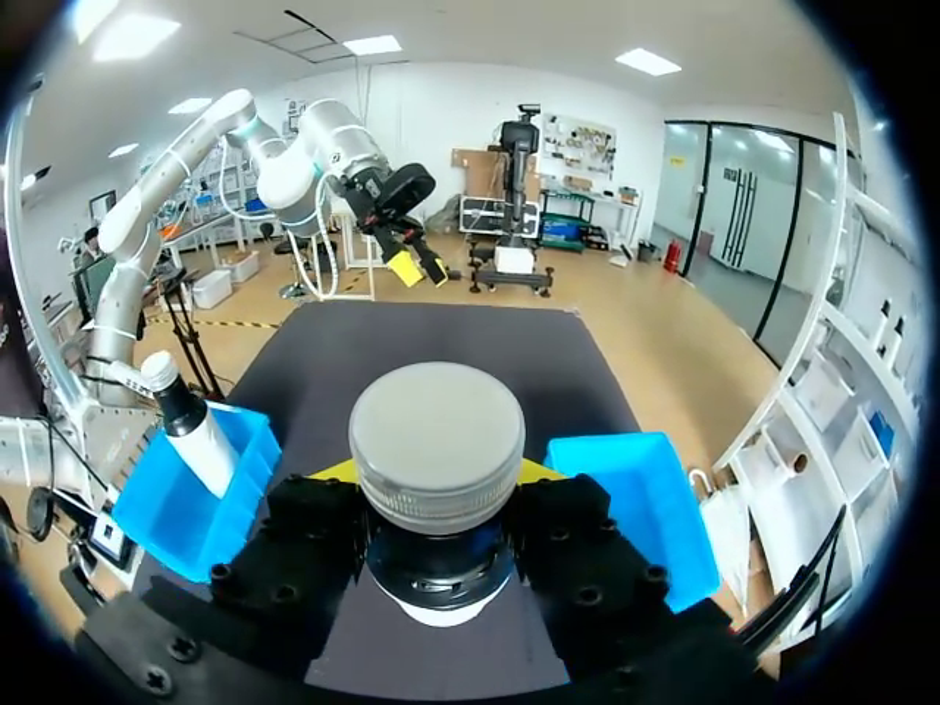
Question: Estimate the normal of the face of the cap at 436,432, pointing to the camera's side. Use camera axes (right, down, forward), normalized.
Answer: x=0.07, y=-0.74, z=-0.67

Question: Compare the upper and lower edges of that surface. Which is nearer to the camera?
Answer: Lower.

